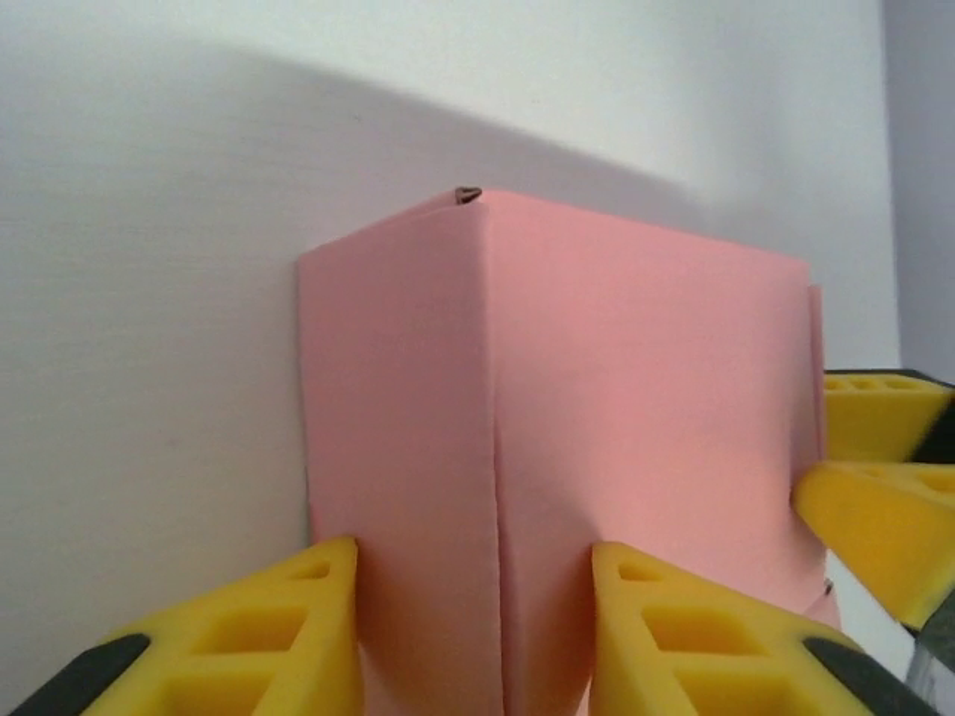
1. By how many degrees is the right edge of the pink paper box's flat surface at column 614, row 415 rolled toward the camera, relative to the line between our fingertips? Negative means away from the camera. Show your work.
Normal (right, down, forward): [0.72, -0.02, -0.69]
Line between the fingertips: [1.00, 0.00, -0.01]
Result: -47
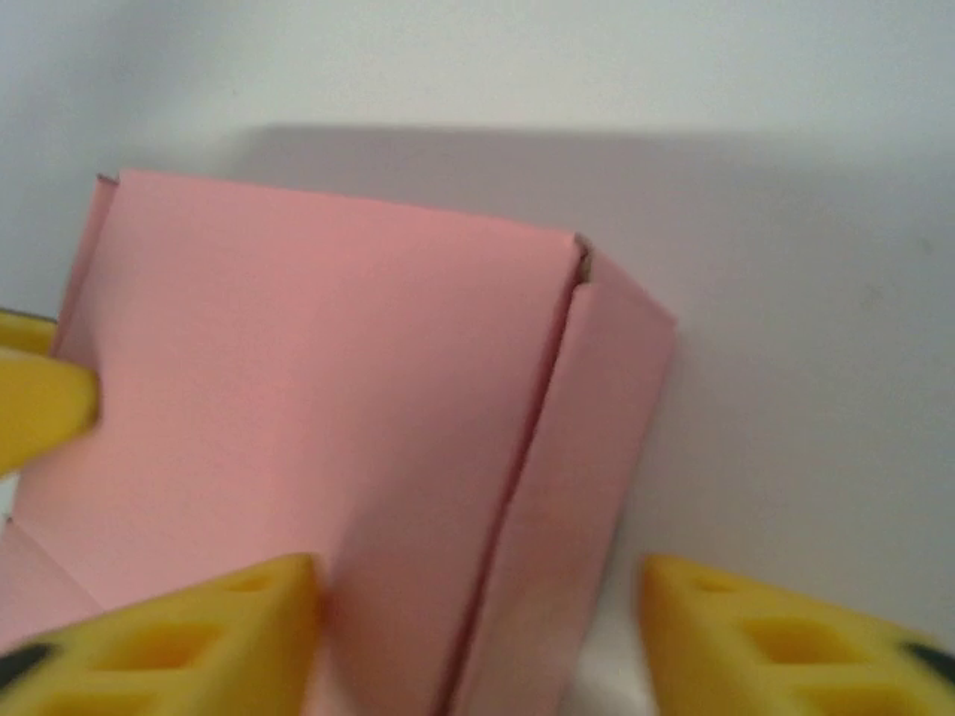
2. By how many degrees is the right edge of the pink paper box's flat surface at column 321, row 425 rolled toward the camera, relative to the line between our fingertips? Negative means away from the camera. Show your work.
Normal (right, down, forward): [-0.53, -0.15, -0.84]
Line between the fingertips: [1.00, -0.01, -0.01]
Result: 31
